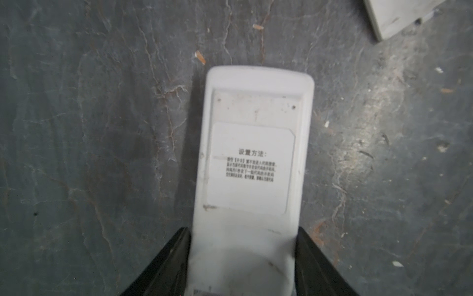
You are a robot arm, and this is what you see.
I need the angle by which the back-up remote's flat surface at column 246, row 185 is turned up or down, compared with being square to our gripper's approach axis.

Up by 26°

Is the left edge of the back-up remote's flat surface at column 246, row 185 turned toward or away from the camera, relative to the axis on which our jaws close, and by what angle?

Away by 5°

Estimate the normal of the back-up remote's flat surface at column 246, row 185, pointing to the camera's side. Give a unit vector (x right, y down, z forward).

(-0.09, 0.04, -1.00)

